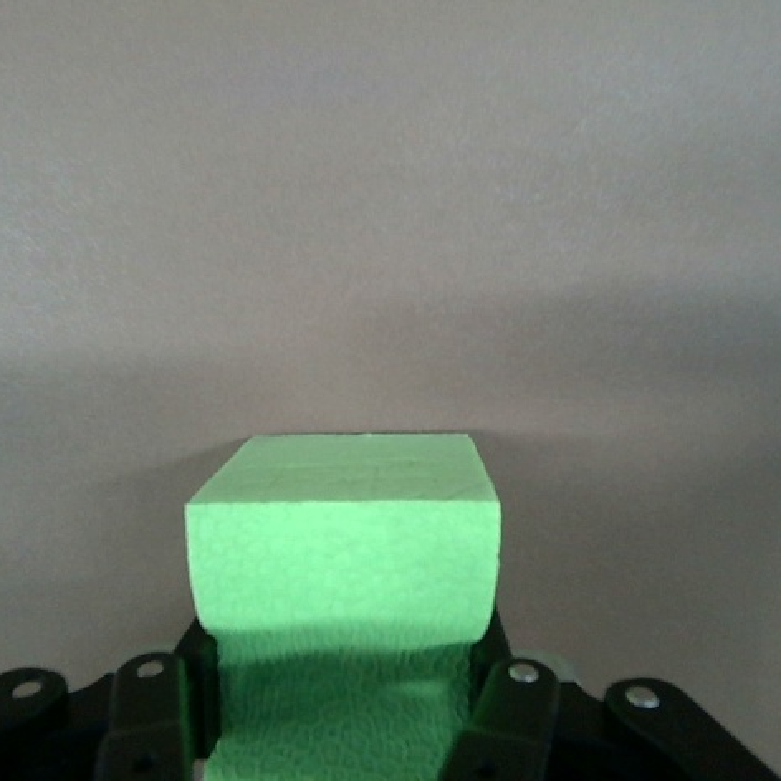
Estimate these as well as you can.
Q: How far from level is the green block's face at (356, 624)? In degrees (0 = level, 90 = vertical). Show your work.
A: Normal (right, down, forward): [0.02, 0.11, -0.99]
Up: [0.10, 0.14, -0.98]
Result: 5°
